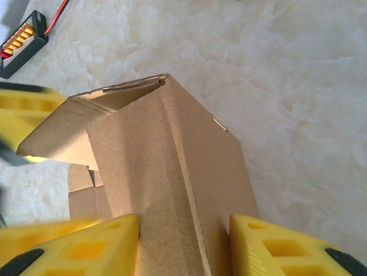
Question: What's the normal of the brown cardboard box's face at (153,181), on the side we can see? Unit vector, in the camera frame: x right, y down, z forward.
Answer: [-0.50, -0.06, -0.87]

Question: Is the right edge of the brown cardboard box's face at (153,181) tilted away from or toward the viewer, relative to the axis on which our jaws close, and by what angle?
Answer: 30° toward

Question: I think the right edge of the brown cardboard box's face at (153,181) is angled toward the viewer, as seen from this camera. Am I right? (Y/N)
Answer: Y

